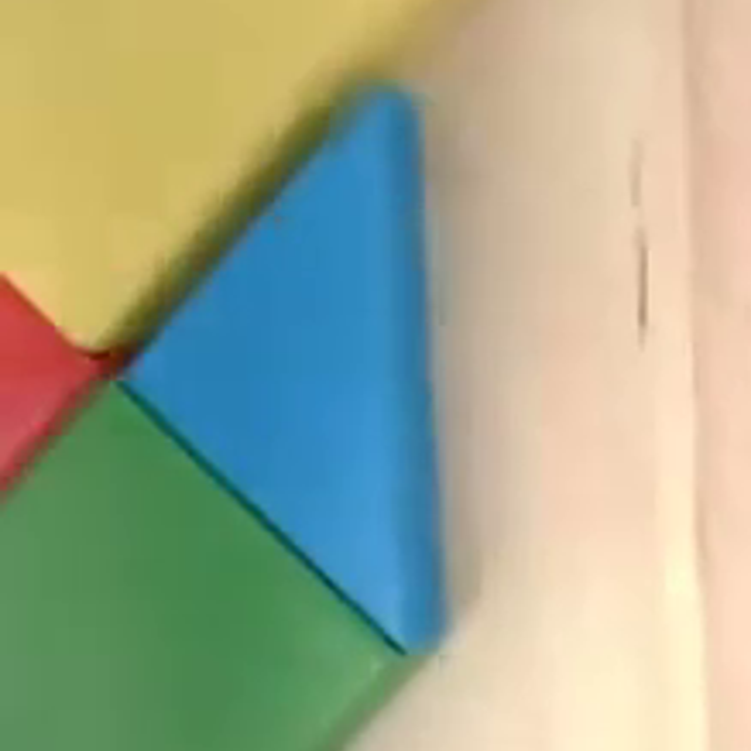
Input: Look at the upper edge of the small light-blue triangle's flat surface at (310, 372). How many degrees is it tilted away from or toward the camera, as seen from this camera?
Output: 3 degrees toward the camera
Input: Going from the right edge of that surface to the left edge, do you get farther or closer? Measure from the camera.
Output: farther
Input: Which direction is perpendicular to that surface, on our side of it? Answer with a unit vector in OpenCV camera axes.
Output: [-0.46, 0.05, -0.89]
